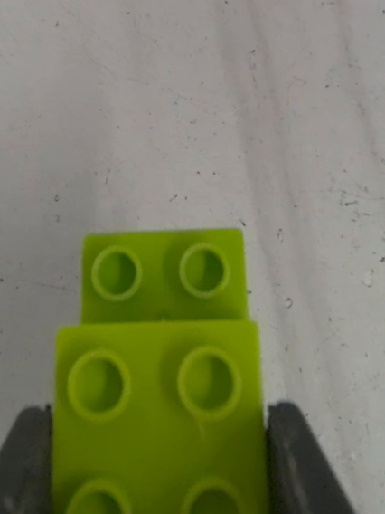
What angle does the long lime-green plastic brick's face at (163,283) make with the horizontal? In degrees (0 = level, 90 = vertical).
5°
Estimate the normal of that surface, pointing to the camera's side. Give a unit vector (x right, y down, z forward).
(0.03, -0.03, -1.00)
